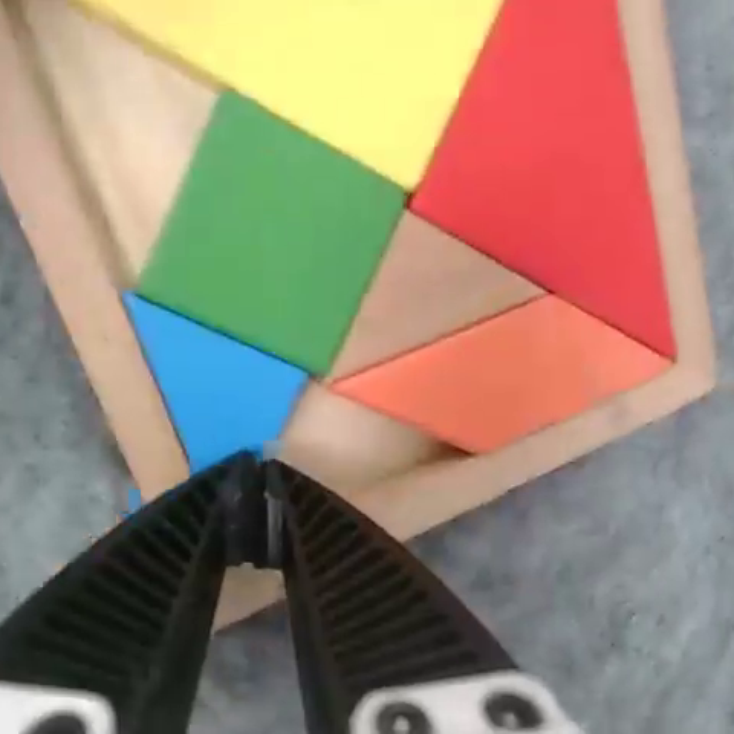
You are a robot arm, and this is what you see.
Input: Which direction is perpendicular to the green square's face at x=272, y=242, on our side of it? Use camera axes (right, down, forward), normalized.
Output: [0.35, 0.16, -0.92]
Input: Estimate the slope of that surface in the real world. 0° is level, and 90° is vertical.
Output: 2 degrees.
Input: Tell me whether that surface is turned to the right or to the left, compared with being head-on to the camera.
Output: Right.
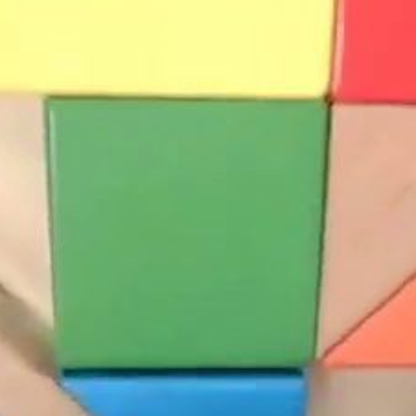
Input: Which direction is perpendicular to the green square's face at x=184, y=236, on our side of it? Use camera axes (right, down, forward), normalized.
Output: [0.02, 0.20, -0.98]
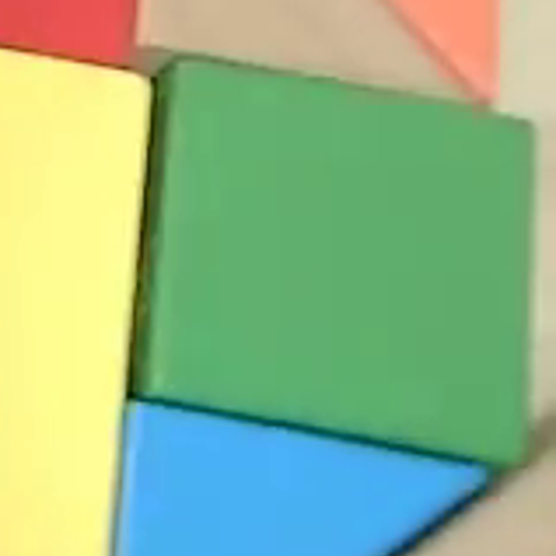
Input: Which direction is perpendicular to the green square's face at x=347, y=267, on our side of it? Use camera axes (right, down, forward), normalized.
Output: [0.45, -0.27, -0.85]
